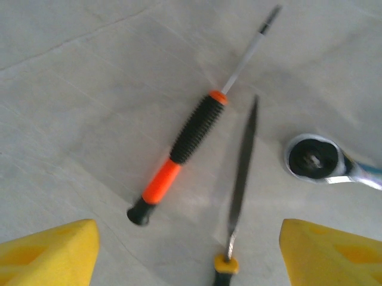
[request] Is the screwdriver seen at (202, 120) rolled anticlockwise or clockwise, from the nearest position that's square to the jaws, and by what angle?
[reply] 35 deg clockwise
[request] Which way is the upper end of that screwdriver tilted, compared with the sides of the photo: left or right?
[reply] right
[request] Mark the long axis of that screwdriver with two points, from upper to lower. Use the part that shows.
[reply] (280, 6) and (132, 222)
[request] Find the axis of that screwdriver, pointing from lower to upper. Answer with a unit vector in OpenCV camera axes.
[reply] [0.56, -0.81, -0.17]
